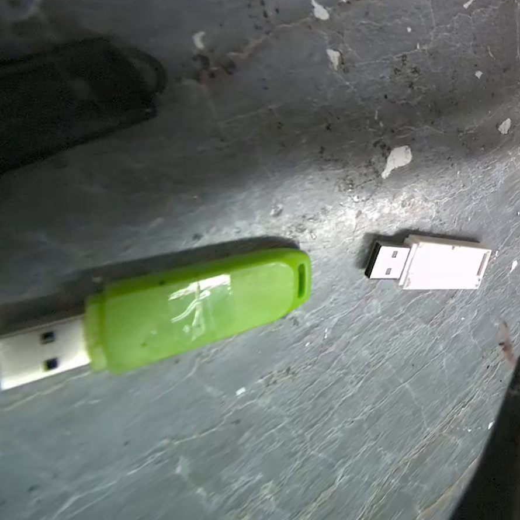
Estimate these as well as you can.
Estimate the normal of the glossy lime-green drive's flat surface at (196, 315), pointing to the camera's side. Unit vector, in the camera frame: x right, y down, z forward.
x=0.25, y=0.38, z=-0.89
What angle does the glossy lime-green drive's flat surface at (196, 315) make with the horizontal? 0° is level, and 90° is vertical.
2°
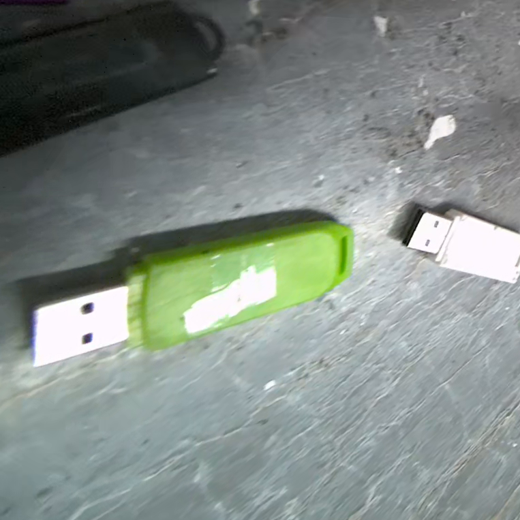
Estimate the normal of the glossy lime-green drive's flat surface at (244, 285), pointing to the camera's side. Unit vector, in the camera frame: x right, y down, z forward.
x=0.31, y=0.32, z=-0.89
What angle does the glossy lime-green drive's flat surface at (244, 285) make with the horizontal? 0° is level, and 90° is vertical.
2°
